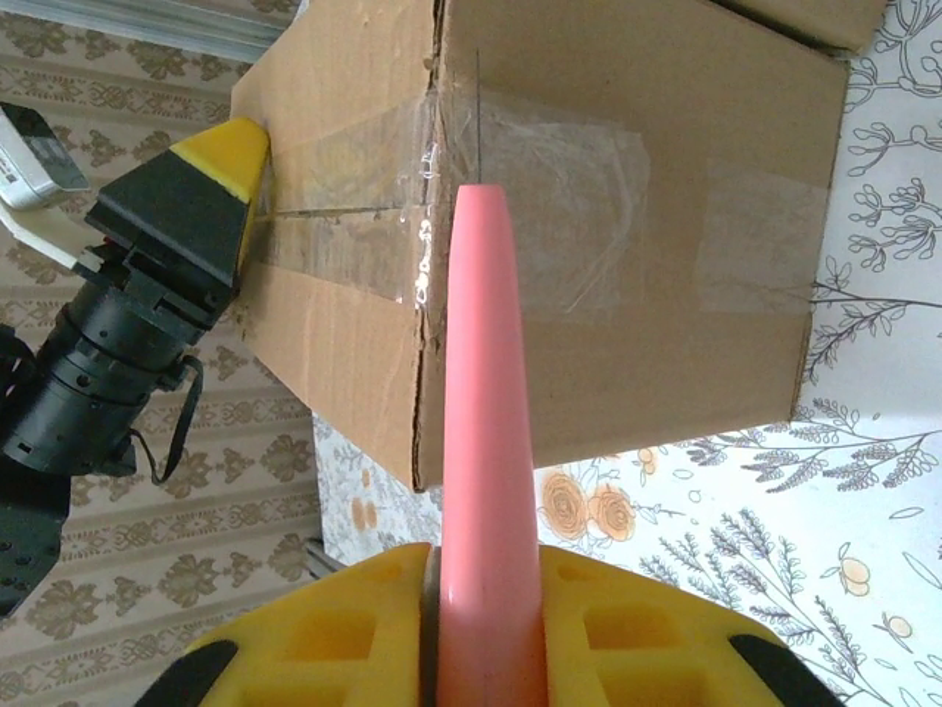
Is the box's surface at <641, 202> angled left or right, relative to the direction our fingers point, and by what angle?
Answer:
right by 31°
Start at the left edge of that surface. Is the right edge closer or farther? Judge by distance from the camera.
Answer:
farther
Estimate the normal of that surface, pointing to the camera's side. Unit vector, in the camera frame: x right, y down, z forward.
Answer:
x=0.50, y=0.20, z=-0.84
